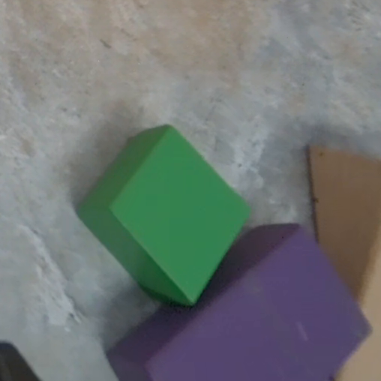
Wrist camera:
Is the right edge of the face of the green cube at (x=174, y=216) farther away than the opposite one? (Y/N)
Y
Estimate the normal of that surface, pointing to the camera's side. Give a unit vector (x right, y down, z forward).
[0.64, -0.10, -0.76]
